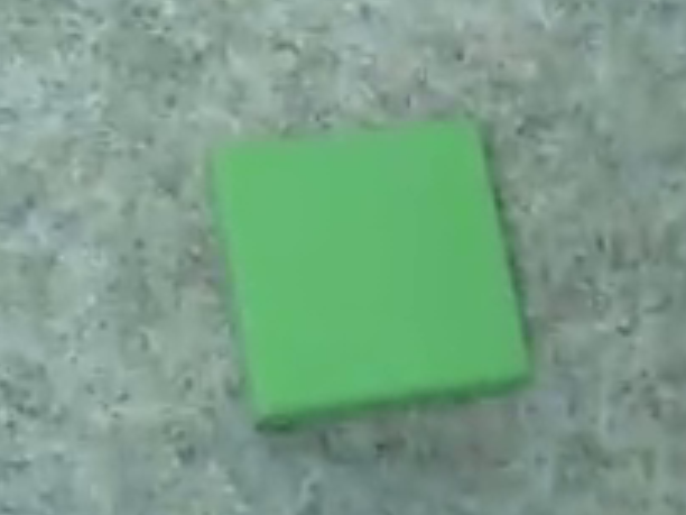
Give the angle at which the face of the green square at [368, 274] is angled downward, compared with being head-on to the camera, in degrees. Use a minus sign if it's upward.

-11

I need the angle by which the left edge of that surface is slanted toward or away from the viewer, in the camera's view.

toward the viewer by 9 degrees

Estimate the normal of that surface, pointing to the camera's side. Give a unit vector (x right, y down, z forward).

x=0.14, y=-0.19, z=-0.97

